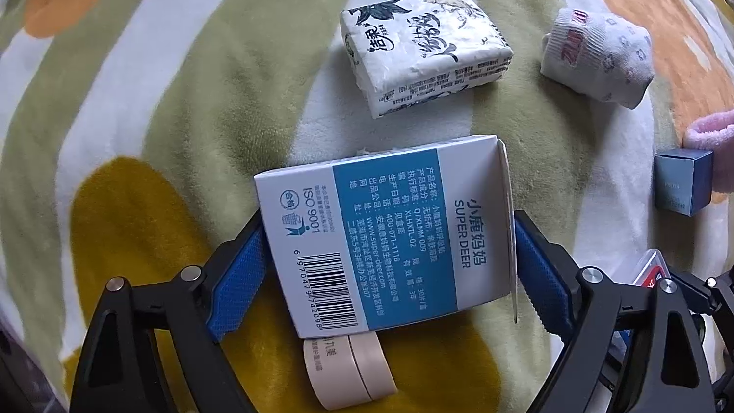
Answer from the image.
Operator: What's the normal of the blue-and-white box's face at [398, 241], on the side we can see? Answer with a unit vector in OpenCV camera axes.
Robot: x=0.00, y=0.18, z=-0.98
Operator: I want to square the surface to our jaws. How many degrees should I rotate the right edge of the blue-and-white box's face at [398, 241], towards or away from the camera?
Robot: Turn it 4 deg towards the camera.
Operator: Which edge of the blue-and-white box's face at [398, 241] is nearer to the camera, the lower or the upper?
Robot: Upper.
